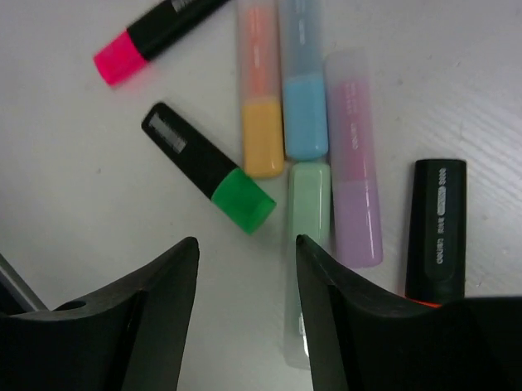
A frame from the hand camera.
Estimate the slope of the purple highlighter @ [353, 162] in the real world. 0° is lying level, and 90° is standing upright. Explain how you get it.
Ends: lower [362, 267]; upper [343, 50]
Axis, upper to lower (right, down, forward): (0.06, 0.99, -0.10)
Up: (-0.29, -0.01, -0.96)
Result: 4 deg

